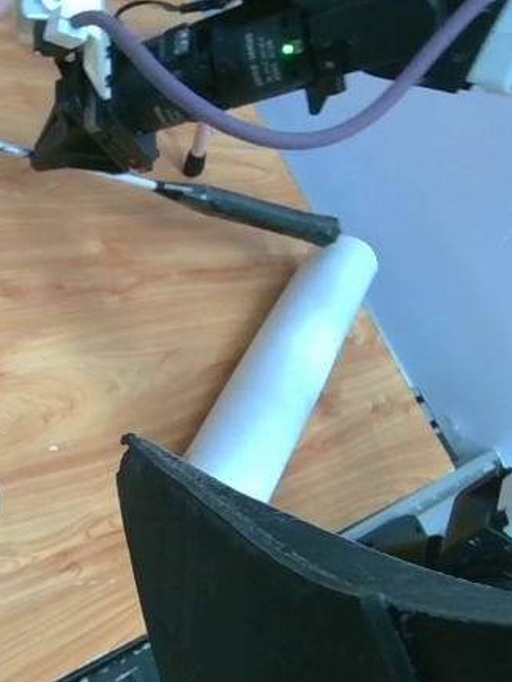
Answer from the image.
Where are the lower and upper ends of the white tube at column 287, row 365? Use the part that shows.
column 222, row 482 and column 358, row 239

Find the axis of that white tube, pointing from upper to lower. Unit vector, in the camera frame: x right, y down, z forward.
[-0.31, 0.54, -0.78]

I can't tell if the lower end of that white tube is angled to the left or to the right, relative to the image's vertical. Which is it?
Left.

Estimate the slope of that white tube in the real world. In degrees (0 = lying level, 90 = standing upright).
1 degree.

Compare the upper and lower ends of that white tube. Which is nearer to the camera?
Lower.

